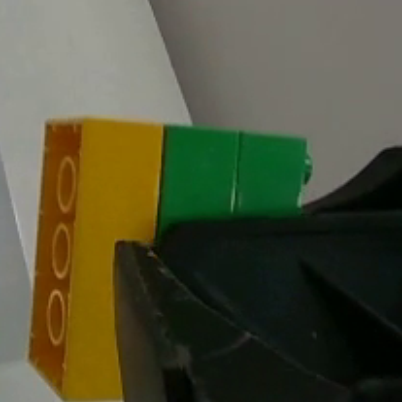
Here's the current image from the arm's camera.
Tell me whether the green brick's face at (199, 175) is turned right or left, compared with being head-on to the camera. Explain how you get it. Normal (right, down, forward): (0.48, 0.07, -0.88)
Result: right
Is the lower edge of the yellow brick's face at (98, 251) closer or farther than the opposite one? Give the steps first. Normal (right, down, forward): (0.44, 0.09, -0.90)
Result: farther
